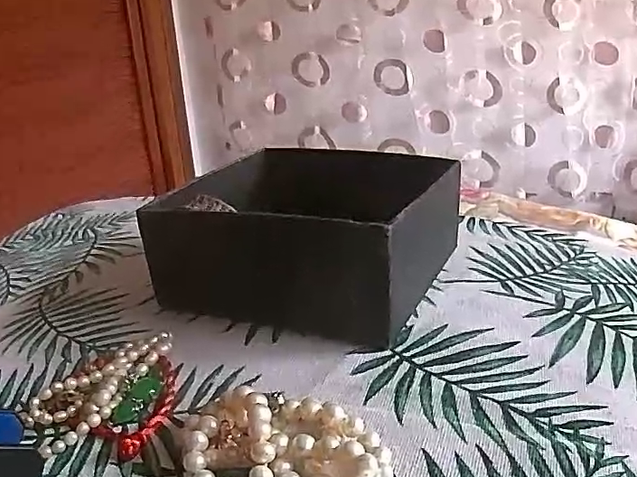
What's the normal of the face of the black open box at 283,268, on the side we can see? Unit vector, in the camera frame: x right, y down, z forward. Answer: [-0.42, 0.36, -0.83]
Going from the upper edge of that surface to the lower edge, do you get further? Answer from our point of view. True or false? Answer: true
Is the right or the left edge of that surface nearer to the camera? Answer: right
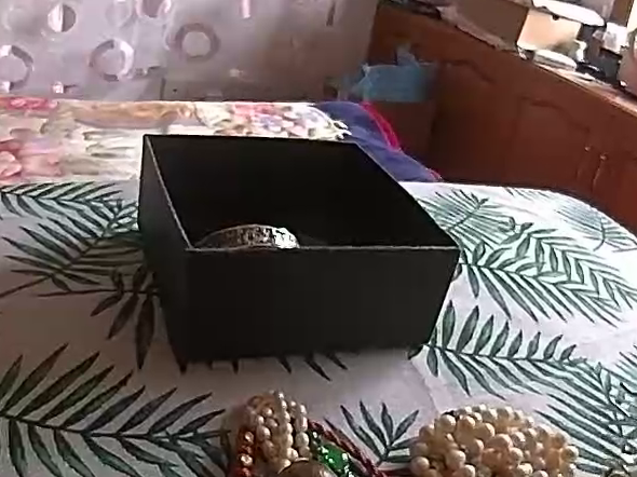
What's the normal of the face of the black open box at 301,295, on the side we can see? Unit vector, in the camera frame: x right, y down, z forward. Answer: [0.35, 0.50, -0.79]
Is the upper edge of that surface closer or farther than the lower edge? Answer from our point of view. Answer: closer
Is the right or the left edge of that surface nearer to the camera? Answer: left
